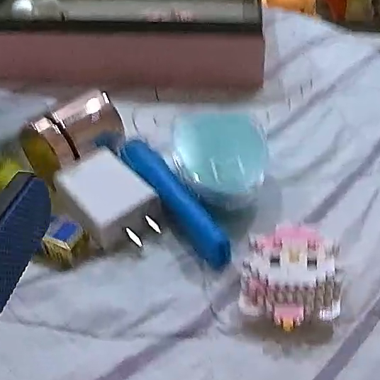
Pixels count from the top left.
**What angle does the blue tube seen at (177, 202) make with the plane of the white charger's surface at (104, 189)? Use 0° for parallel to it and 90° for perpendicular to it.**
0 degrees

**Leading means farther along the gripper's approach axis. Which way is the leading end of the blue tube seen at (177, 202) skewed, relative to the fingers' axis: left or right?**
Left

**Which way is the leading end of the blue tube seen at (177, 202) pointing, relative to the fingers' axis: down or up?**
Up

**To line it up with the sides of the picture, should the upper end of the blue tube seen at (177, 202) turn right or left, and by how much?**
Turn it 39 degrees right

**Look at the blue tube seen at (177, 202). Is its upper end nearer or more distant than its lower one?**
More distant

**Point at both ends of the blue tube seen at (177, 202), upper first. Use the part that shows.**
(128, 138) and (229, 263)

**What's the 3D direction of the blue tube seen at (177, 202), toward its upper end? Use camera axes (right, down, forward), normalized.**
(-0.51, -0.60, 0.61)

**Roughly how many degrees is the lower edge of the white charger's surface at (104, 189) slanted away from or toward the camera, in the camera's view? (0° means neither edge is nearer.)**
45 degrees toward

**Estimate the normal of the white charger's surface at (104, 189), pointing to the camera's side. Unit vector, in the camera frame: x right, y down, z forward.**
(-0.03, -0.70, -0.71)

